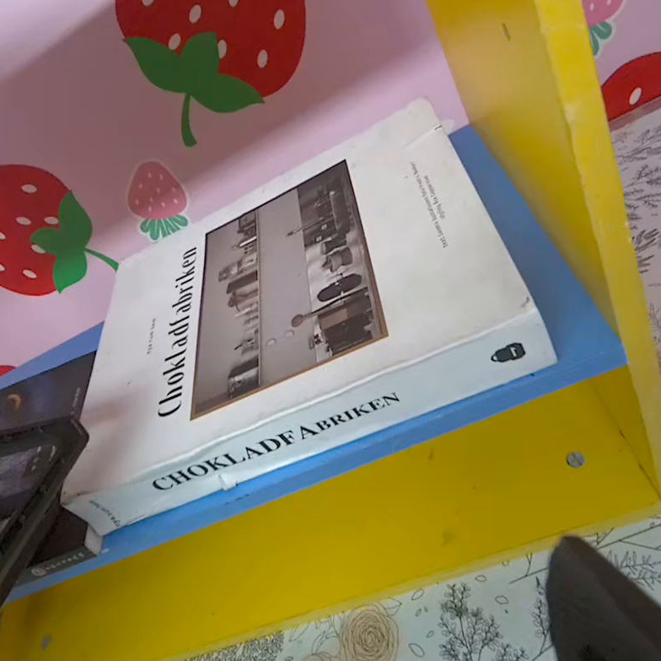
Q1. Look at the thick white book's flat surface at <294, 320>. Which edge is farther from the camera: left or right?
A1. left

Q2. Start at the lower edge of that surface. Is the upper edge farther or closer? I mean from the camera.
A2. farther

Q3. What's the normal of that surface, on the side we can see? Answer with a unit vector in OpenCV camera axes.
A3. x=-0.45, y=-0.57, z=-0.69

